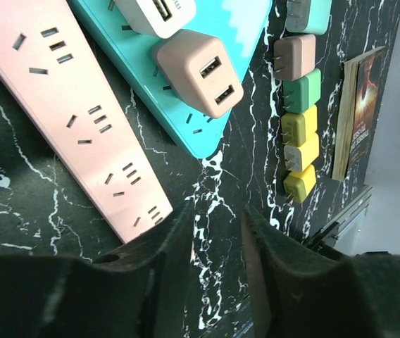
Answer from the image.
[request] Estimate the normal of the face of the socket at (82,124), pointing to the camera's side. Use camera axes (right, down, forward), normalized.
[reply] [0.65, 0.28, -0.70]
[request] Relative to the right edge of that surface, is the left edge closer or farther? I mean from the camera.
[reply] closer
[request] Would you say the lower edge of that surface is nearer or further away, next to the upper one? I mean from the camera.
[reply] further away
